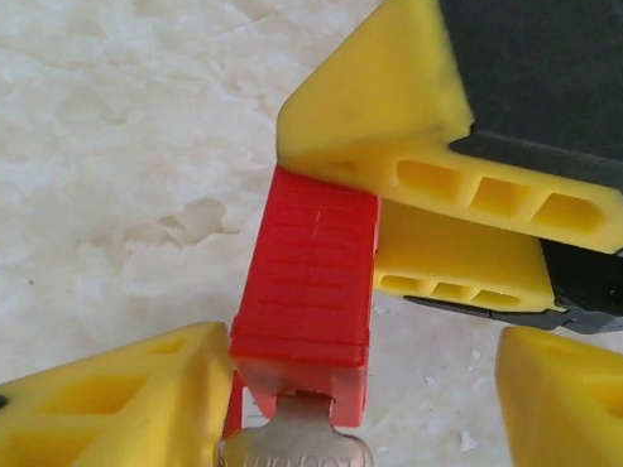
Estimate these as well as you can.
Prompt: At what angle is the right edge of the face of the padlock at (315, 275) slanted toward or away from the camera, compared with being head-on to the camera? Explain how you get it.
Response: Normal (right, down, forward): (-0.04, -0.52, -0.85)
Result: Toward the camera by 2 degrees

